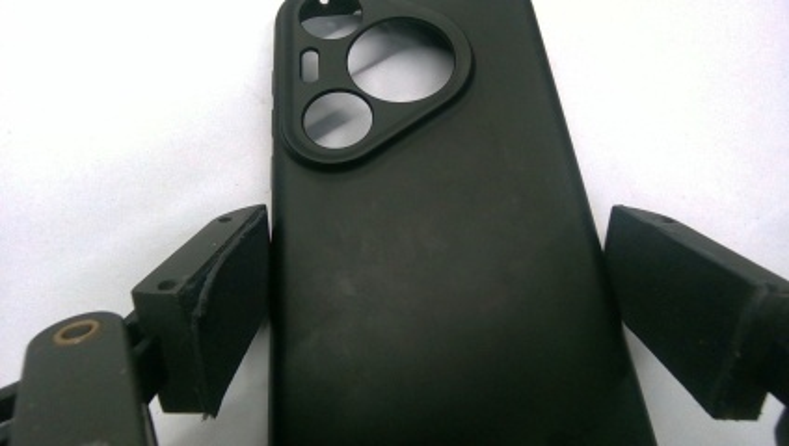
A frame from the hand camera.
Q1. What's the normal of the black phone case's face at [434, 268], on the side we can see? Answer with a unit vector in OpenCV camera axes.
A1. x=-0.03, y=-0.32, z=-0.95

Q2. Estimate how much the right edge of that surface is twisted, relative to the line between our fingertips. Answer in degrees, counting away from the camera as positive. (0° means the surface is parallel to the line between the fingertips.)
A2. -2

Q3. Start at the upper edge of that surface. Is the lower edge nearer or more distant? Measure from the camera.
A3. Nearer.

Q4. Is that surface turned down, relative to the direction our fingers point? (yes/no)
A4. No.

